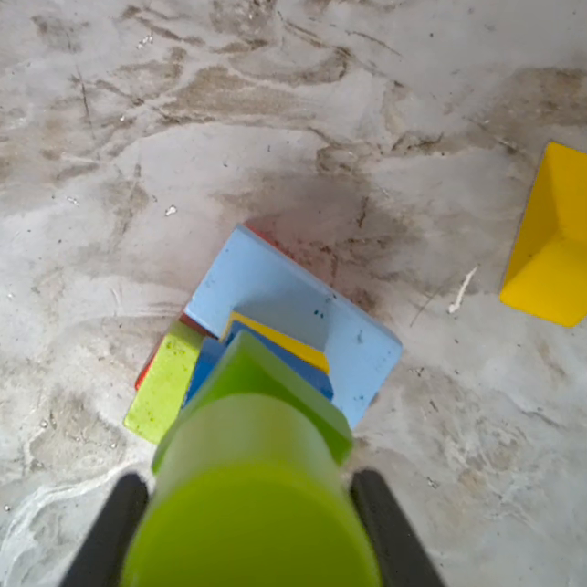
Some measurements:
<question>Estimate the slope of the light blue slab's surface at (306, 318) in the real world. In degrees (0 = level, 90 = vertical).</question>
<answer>1°.</answer>
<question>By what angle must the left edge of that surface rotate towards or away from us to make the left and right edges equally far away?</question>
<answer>Turn it 5° away from us.</answer>
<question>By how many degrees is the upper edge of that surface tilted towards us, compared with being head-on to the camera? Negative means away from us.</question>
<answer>13</answer>
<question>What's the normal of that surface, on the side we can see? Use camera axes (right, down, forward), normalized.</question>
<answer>(0.06, 0.19, -0.98)</answer>
